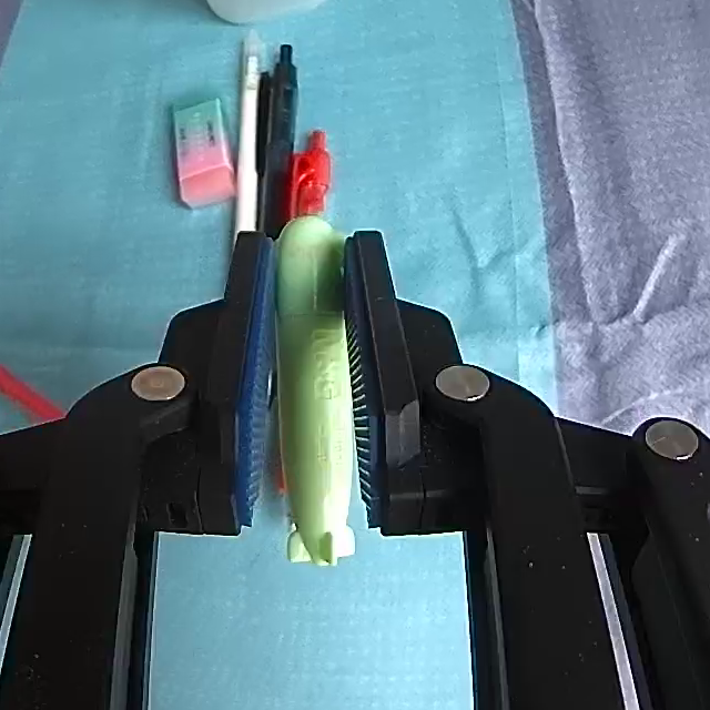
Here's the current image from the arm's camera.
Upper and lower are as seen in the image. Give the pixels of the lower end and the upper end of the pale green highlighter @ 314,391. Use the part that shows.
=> 322,564 and 307,216
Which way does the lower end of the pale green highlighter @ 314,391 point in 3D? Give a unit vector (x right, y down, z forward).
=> x=0.05, y=1.00, z=0.03
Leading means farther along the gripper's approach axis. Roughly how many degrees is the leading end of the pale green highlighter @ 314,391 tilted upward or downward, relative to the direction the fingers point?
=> 53° upward
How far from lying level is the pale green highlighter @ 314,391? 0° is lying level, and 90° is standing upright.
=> 13°
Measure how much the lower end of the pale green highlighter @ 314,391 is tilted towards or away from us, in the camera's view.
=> 5° away from us
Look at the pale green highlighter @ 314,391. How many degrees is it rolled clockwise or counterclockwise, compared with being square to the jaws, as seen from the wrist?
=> 3° counterclockwise
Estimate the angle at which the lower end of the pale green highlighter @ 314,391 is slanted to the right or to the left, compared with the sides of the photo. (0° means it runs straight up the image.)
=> 2° to the right
